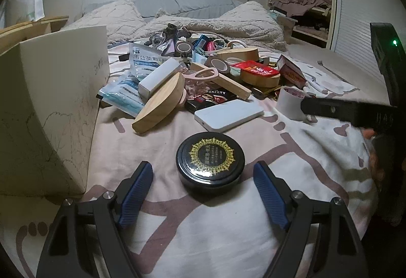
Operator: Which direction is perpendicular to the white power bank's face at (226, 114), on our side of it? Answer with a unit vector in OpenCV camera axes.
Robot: x=0.06, y=-0.75, z=-0.66
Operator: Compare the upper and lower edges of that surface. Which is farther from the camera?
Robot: Upper.
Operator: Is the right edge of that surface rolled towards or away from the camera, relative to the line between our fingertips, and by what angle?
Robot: Away by 2°.
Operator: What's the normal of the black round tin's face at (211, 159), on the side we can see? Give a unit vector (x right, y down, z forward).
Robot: x=0.05, y=-0.67, z=-0.74
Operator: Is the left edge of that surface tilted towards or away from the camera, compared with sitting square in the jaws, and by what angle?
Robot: Towards by 1°.
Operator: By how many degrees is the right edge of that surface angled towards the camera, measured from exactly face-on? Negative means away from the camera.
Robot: -6
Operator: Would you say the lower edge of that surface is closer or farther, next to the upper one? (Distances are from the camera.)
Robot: Closer.
